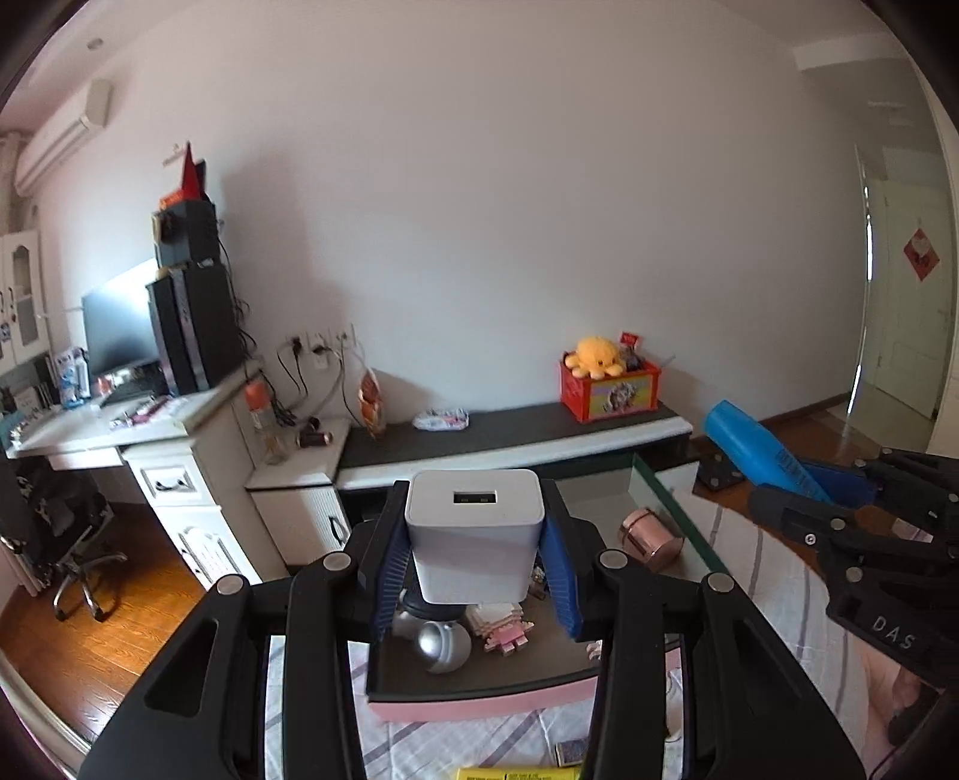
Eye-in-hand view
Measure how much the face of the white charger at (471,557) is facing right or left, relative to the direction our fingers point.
0°

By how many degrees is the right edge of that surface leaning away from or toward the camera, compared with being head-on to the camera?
0°

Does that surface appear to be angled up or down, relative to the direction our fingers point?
down

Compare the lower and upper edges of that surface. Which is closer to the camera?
upper

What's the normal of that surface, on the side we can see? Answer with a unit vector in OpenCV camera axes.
[0.02, 0.45, -0.89]

